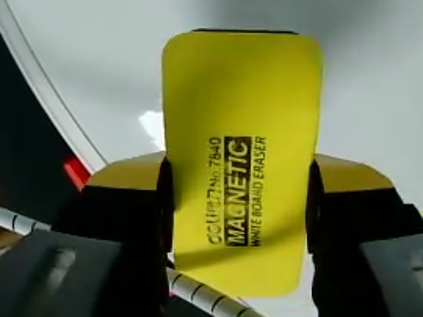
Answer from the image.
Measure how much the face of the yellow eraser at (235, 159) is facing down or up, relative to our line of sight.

down by 23°

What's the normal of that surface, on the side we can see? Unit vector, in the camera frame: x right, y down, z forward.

[-0.11, 0.39, -0.91]

